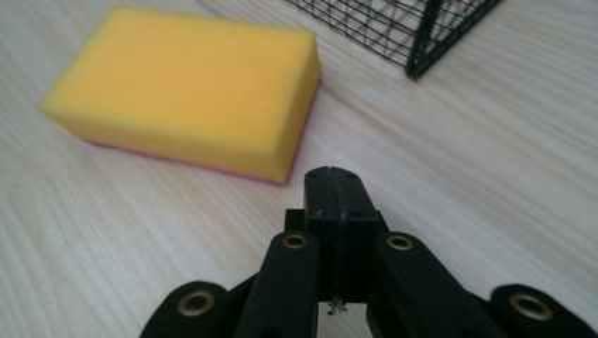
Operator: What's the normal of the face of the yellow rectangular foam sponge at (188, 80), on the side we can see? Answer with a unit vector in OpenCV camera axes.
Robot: [-0.07, -0.42, -0.90]
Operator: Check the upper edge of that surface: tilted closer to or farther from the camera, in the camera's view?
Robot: farther
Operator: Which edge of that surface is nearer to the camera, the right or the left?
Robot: right
